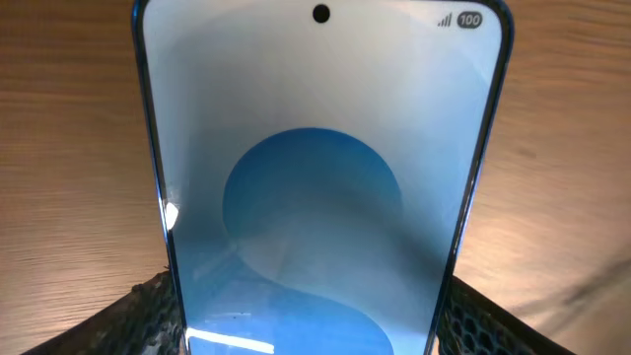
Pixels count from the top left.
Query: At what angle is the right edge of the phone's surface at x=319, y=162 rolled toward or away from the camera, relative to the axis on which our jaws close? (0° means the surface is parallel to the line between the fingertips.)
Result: 0°
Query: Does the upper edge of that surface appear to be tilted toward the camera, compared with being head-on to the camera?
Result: yes
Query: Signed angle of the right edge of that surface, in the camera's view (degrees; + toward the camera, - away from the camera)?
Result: 0
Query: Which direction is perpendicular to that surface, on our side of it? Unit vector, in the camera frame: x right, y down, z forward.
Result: x=-0.01, y=0.35, z=-0.94
